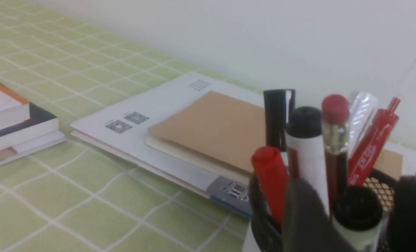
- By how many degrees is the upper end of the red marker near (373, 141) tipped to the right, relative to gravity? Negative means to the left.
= 5
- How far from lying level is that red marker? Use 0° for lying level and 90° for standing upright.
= 52 degrees
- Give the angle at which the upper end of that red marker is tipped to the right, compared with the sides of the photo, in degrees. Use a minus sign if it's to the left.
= 27
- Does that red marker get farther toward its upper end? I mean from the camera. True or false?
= true
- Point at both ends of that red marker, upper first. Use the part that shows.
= (396, 97) and (351, 184)
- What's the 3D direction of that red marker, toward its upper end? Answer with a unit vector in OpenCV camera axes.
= (0.47, -0.88, 0.07)
